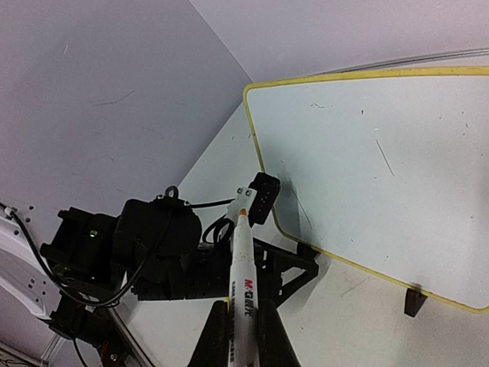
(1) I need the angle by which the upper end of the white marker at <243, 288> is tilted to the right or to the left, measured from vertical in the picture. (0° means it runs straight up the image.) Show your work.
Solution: Ends: upper <243, 209>; lower <243, 366>
Result: 0°
